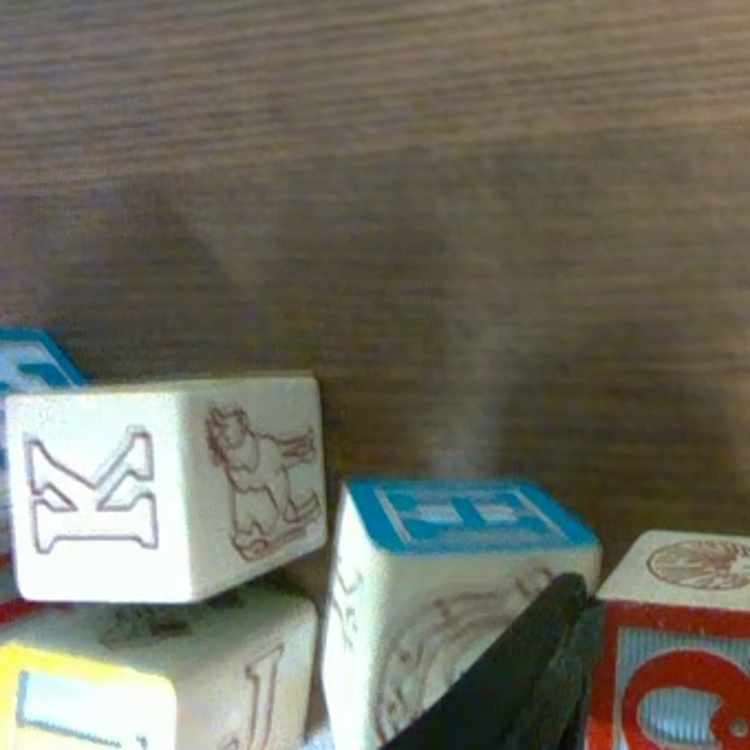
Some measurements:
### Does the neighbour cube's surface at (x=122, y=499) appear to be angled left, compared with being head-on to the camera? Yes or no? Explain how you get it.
Normal (right, down, forward): [-0.53, 0.07, -0.85]
Result: Yes

